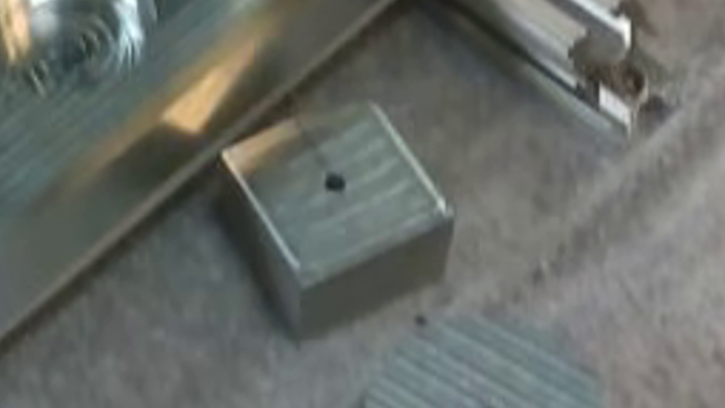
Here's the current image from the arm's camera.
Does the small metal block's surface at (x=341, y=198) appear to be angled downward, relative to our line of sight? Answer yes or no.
No.
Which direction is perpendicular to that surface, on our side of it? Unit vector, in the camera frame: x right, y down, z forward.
x=0.01, y=-0.51, z=-0.86
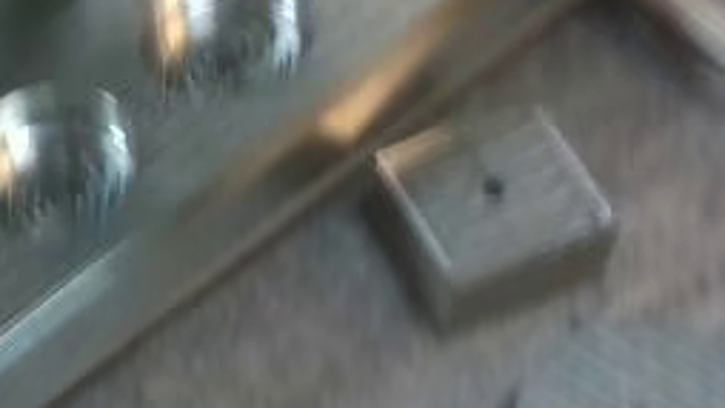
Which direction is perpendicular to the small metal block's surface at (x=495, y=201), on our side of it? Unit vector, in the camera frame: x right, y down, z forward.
x=-0.02, y=-0.49, z=-0.87
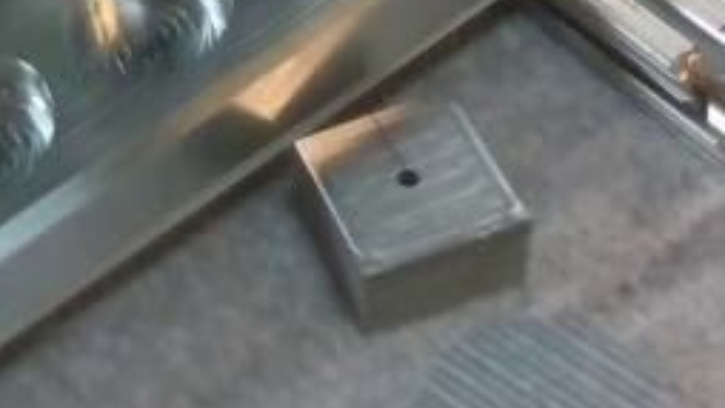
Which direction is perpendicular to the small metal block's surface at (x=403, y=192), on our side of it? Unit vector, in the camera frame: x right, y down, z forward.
x=-0.05, y=-0.53, z=-0.85
